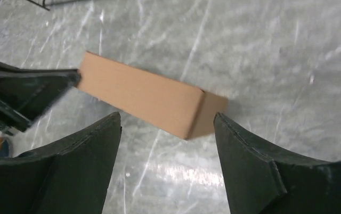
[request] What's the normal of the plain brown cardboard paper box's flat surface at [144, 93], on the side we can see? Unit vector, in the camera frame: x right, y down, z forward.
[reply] [-0.45, -0.13, -0.89]
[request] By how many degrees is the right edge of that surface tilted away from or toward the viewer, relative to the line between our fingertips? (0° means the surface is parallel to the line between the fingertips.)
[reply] toward by 25°
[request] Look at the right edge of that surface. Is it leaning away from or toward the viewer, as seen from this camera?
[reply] toward
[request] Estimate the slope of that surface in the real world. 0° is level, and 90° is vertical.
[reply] 5°
